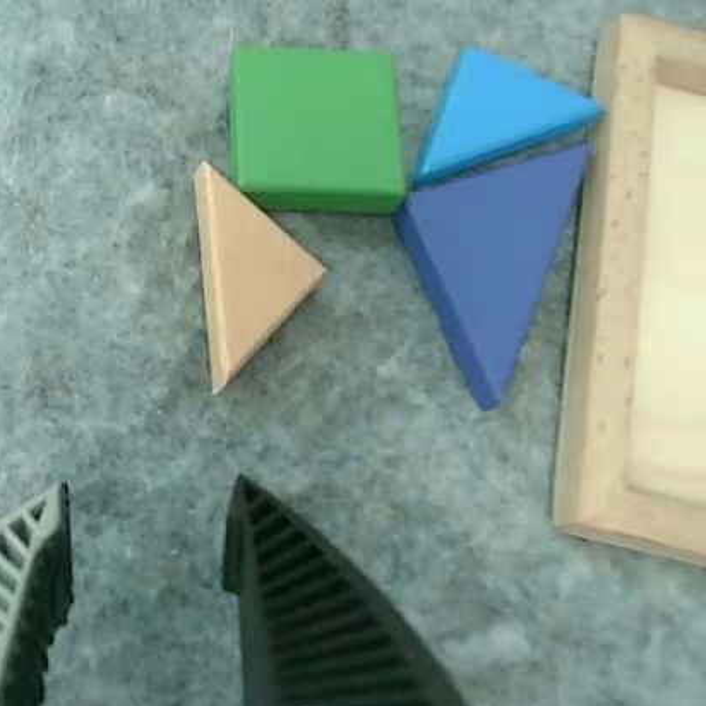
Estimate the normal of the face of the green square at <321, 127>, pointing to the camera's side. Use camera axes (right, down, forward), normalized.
[0.31, -0.31, -0.90]
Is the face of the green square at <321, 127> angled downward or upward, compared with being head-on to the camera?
up
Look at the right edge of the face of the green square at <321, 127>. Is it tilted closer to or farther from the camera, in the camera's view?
farther
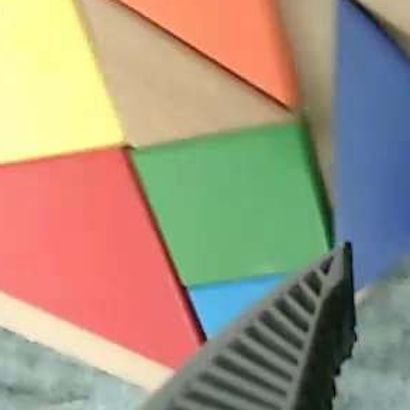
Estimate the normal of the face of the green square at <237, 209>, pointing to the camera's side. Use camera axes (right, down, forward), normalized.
[-0.24, 0.47, -0.85]
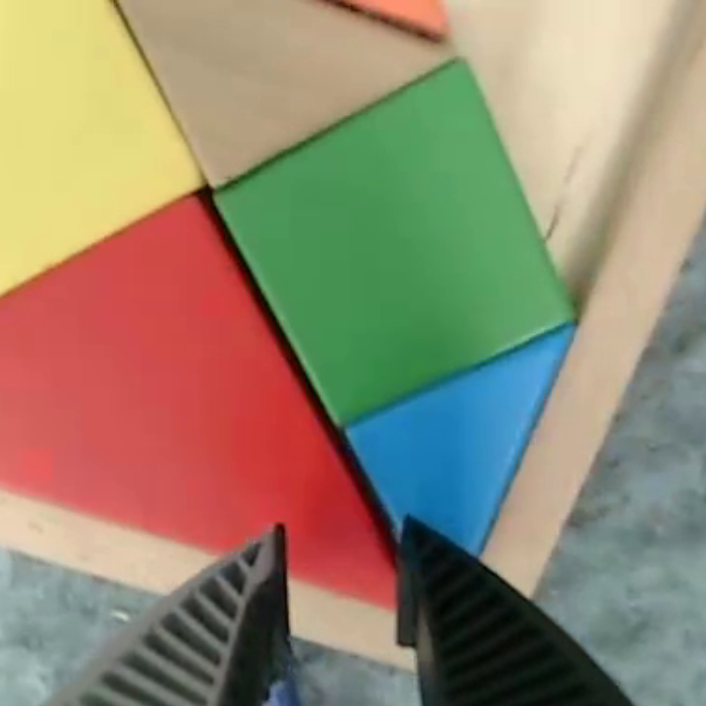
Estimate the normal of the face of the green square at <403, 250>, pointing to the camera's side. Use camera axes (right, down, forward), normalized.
[-0.07, 0.21, -0.98]
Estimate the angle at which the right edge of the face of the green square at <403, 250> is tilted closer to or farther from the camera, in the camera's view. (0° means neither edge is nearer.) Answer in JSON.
{"direction": "closer", "degrees": 1}
